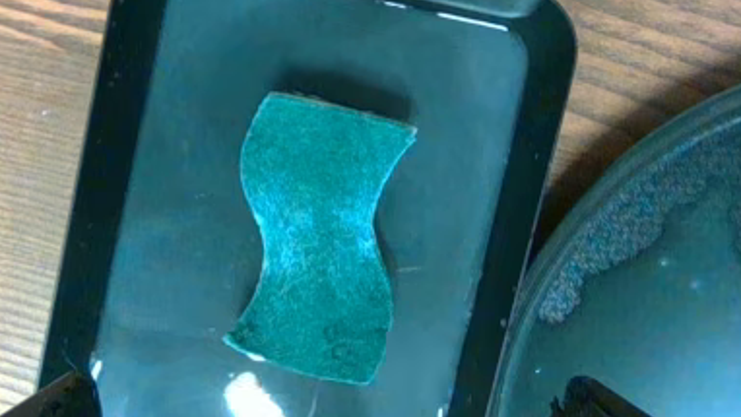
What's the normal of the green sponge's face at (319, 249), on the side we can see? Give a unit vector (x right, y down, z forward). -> x=0.00, y=0.19, z=-0.98
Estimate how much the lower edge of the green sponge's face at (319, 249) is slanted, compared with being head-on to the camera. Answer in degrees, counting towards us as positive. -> -14
